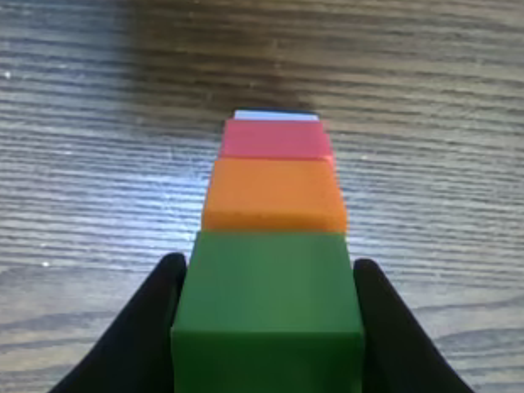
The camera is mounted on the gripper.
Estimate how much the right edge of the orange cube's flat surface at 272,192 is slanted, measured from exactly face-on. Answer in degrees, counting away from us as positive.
3
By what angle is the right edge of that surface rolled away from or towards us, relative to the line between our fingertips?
0 deg
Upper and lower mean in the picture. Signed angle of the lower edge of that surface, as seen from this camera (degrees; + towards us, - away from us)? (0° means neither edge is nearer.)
63
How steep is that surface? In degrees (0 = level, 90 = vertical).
86 deg
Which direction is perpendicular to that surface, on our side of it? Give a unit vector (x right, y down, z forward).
x=0.02, y=-0.88, z=-0.47
